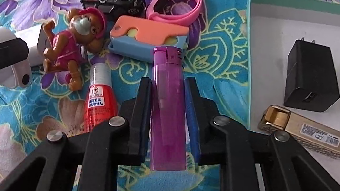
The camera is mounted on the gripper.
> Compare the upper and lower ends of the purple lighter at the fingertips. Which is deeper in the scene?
the upper end
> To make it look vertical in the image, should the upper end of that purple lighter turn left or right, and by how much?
turn it 1 degree right
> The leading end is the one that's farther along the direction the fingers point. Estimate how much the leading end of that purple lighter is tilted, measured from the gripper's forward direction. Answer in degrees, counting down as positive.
-39
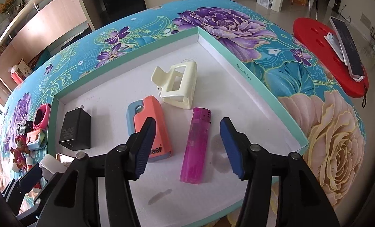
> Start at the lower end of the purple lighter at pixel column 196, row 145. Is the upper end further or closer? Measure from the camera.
further
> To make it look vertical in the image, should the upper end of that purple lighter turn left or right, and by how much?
turn it 8 degrees left
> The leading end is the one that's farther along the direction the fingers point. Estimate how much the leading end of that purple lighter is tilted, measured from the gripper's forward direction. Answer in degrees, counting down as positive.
-40
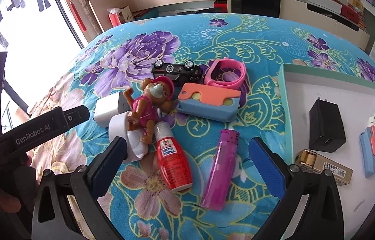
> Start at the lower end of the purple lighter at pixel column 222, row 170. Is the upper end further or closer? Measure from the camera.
further
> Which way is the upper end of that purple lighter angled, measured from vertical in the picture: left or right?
right
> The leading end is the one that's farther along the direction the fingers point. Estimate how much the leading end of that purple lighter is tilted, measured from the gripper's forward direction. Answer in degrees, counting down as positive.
-40
